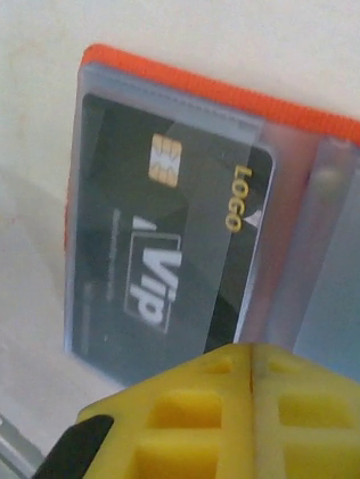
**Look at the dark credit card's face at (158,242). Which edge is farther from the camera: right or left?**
left

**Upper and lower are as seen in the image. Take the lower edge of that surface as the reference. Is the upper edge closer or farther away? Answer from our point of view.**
closer

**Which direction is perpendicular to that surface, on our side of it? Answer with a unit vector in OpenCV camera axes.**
[-0.58, 0.36, -0.74]

